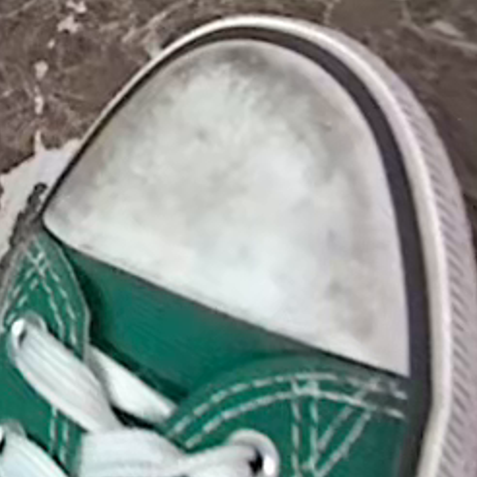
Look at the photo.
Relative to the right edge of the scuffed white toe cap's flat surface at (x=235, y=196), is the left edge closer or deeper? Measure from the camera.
deeper
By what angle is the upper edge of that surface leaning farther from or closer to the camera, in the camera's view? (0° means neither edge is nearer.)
18 deg farther
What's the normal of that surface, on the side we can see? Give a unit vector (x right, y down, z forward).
x=-0.25, y=-0.27, z=-0.93
